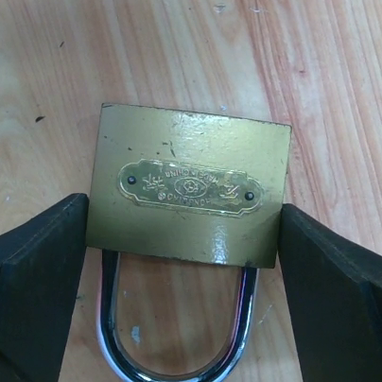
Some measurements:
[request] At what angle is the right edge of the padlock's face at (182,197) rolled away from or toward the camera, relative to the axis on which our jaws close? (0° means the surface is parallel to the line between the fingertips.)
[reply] 2° away from the camera
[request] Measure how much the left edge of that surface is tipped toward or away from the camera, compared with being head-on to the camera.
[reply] 1° toward the camera
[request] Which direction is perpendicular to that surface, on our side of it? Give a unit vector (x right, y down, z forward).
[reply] [0.05, 0.05, -1.00]
